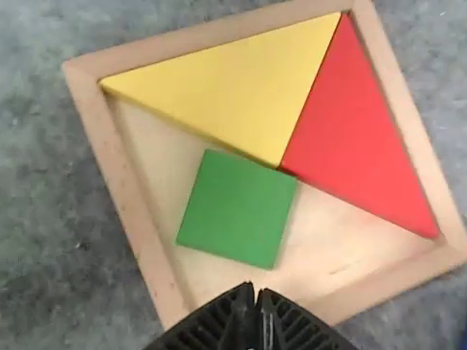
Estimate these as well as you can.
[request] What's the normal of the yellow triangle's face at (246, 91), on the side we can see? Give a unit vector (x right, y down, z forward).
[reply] (0.09, -0.26, -0.96)
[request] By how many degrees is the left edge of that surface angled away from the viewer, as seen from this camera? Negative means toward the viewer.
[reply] -8
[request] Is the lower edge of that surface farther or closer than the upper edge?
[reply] Closer
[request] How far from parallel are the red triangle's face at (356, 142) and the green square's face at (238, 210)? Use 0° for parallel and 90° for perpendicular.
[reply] 1°
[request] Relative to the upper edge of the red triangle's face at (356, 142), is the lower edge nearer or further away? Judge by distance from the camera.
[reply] Nearer
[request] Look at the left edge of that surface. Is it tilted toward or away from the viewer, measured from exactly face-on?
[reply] Toward
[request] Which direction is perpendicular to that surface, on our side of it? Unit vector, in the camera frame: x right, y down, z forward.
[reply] (0.10, -0.23, -0.97)
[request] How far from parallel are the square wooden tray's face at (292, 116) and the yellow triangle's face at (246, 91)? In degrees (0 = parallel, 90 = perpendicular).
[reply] 2°
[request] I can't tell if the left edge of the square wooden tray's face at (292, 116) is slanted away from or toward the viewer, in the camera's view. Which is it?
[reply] Toward
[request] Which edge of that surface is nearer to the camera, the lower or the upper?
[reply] Lower
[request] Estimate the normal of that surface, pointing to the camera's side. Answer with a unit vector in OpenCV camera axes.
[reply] (0.10, -0.23, -0.97)
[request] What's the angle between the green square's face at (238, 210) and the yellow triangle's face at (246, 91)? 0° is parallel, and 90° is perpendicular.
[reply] 2°
